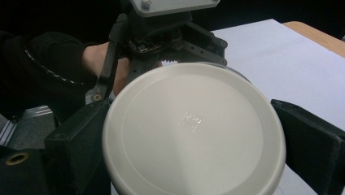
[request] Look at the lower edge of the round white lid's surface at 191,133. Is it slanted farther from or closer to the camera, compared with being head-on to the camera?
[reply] Closer.
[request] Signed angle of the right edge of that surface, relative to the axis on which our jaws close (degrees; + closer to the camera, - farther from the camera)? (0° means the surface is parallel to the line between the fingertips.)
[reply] 0
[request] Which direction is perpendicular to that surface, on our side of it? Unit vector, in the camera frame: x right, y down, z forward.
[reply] [0.01, -0.57, -0.82]
